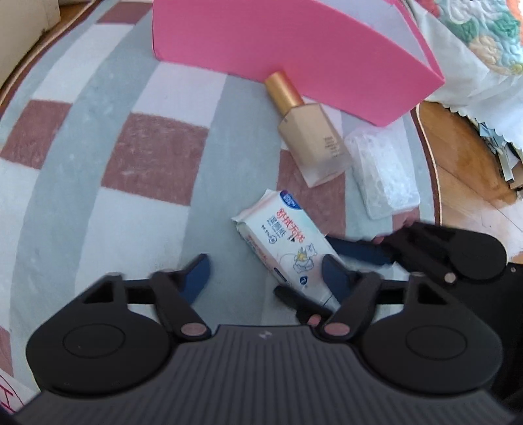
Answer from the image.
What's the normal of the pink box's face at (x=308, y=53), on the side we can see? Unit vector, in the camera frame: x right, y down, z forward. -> (-0.11, 0.96, -0.25)
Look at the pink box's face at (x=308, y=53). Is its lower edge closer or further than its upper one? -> Further.
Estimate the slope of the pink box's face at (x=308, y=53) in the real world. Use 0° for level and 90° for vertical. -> 86 degrees.
